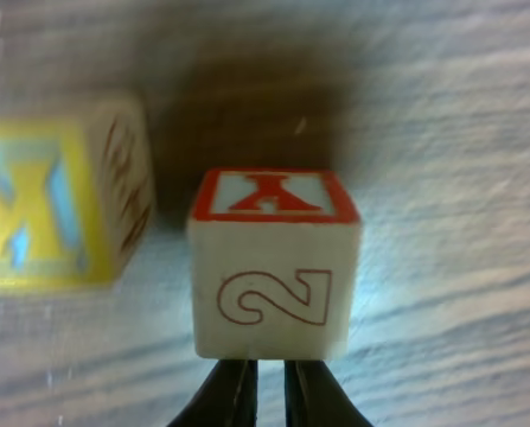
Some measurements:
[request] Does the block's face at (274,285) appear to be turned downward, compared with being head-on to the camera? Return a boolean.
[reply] True
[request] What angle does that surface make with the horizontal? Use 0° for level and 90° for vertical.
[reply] 4°.
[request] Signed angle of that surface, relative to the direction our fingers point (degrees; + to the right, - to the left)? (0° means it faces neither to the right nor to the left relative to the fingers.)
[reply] -1
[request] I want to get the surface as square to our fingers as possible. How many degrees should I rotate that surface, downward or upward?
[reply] Turn it 4° down.
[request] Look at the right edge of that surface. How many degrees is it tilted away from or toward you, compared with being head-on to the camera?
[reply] 0°.
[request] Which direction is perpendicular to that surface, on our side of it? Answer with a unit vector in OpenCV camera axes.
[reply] x=-0.03, y=0.35, z=-0.94
